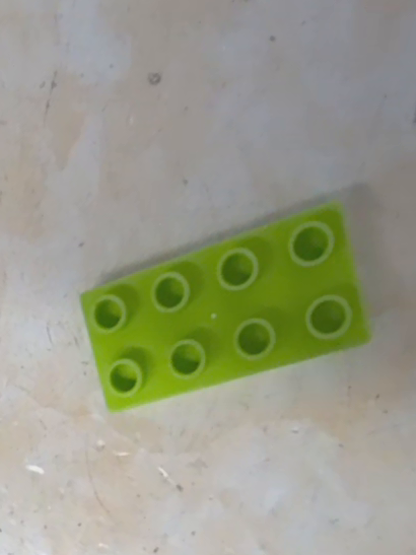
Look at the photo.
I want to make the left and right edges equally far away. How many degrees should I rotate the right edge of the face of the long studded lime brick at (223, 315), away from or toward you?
turn it away from me by 7°
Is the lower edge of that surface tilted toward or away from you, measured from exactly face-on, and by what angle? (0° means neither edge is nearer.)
toward me by 2°
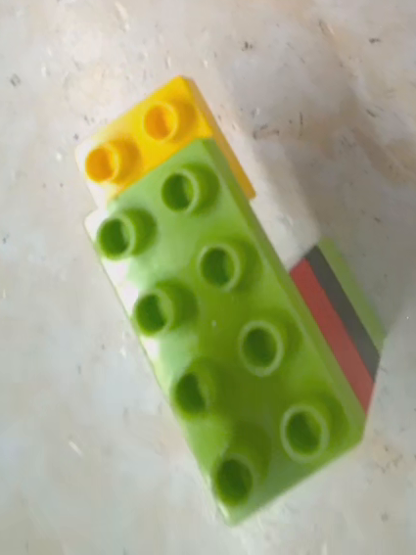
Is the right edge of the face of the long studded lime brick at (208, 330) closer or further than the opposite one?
closer
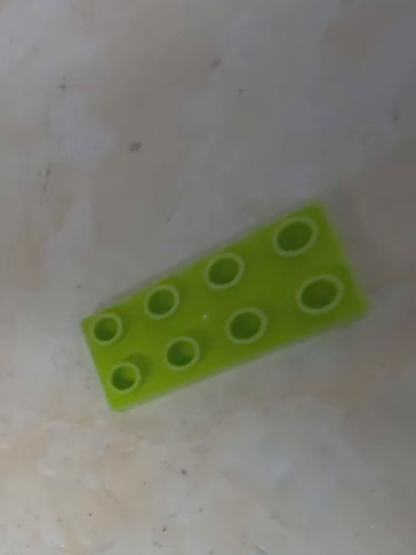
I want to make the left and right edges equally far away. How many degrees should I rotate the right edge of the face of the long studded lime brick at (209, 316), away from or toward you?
turn it away from me by 7°
